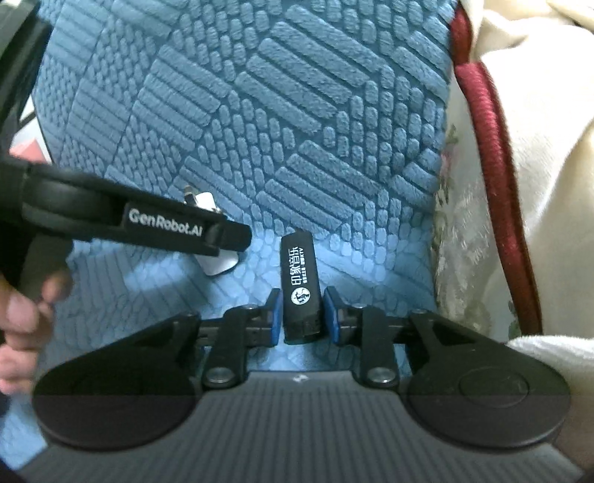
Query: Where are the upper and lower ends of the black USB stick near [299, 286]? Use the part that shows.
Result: [294, 230] and [305, 342]
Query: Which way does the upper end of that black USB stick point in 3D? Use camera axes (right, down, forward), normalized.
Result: (-0.08, -0.74, 0.67)
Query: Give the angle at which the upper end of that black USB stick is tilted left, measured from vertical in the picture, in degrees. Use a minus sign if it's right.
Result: 6
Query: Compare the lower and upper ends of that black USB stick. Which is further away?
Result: upper
